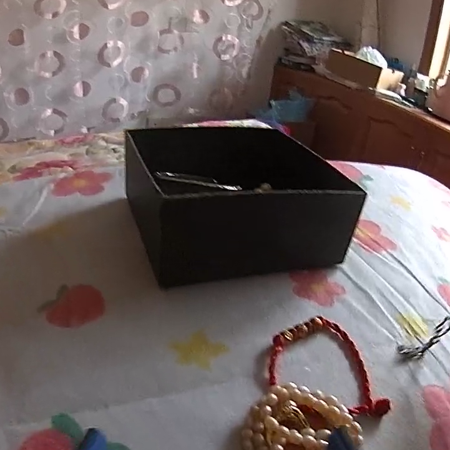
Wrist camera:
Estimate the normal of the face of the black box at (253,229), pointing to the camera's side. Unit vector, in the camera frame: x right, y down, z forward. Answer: [0.34, 0.51, -0.79]
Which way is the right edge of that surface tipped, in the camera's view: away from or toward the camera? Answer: away
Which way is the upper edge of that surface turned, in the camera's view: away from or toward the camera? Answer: toward
